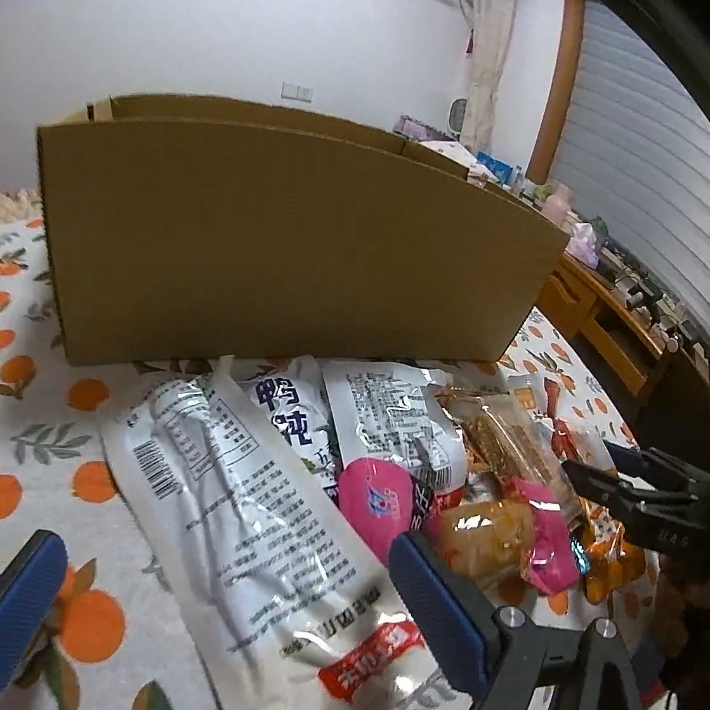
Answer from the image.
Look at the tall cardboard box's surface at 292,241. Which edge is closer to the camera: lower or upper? Upper.
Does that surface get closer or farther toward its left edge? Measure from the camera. Closer.
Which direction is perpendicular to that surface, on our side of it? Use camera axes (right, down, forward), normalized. (0.36, 0.70, -0.62)
